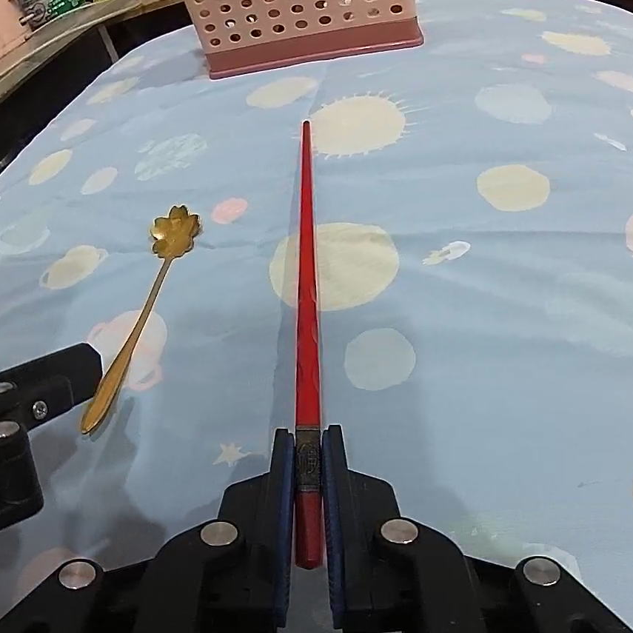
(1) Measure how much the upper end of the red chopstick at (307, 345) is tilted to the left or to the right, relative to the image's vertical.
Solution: 1° left
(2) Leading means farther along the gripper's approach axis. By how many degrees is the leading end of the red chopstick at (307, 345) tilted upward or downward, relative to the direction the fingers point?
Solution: 34° up
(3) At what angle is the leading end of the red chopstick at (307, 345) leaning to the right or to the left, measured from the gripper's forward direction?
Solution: 1° left
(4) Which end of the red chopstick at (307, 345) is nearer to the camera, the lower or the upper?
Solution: lower
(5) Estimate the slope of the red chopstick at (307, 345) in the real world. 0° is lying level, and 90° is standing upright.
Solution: 5°
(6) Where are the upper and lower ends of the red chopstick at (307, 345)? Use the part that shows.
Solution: (305, 121) and (310, 568)
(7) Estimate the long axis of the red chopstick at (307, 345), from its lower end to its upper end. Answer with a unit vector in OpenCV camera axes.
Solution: (-0.02, -0.74, 0.68)
